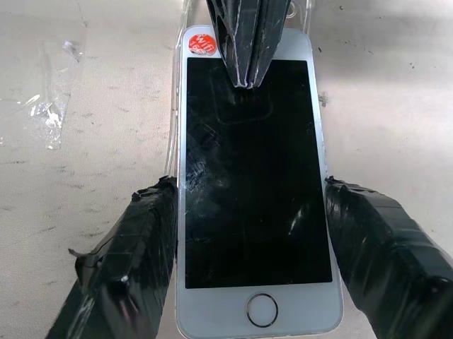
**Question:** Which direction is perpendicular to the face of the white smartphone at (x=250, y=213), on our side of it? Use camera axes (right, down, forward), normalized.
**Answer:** (0.06, -0.29, -0.96)

